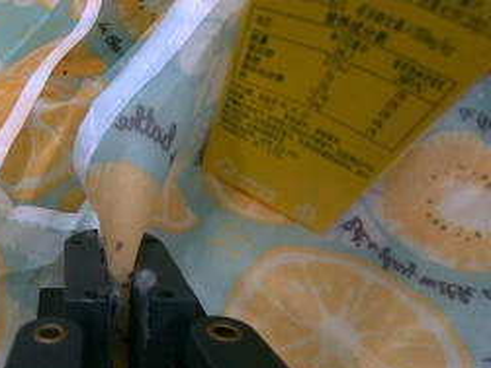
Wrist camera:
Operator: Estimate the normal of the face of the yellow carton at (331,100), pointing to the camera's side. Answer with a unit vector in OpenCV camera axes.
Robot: (-0.41, 0.69, -0.60)
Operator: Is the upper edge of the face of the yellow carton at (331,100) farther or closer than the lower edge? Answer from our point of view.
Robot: closer
